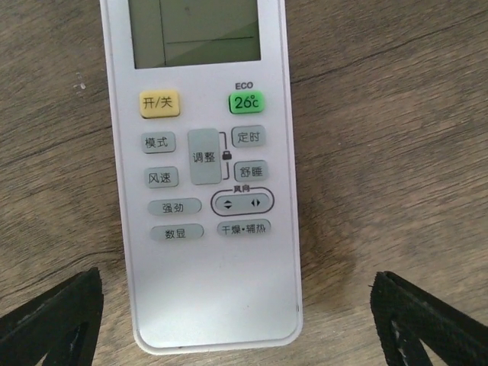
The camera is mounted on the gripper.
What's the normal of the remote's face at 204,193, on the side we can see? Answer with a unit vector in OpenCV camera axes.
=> [0.02, 0.05, -1.00]
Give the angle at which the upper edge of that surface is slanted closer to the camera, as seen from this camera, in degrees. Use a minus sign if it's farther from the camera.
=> 5
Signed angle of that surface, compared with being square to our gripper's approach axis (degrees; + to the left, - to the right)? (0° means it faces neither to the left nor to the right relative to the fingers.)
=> -2
